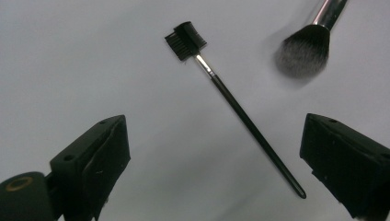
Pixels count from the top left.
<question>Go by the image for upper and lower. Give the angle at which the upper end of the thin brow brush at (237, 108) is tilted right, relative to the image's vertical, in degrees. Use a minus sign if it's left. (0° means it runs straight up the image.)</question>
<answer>-37</answer>
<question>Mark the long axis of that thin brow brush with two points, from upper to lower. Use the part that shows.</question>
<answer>(175, 27) and (305, 197)</answer>
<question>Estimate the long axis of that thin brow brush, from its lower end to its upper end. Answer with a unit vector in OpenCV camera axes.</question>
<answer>[-0.60, -0.80, 0.04]</answer>
